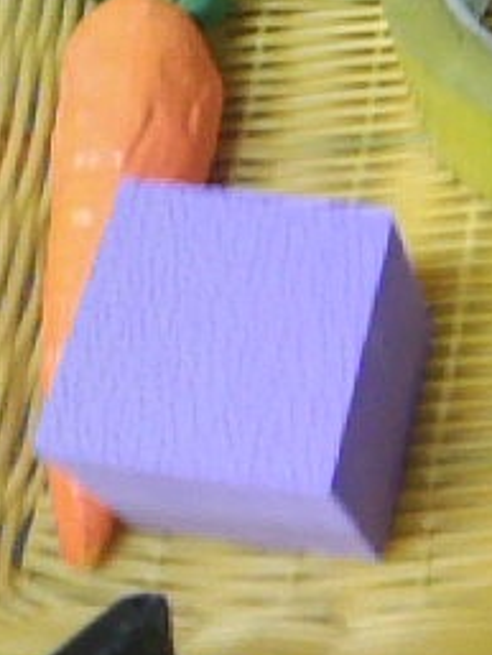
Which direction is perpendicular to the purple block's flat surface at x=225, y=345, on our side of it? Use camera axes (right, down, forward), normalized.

[-0.26, -0.41, -0.88]

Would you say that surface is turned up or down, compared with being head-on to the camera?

up

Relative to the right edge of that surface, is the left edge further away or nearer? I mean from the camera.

further away

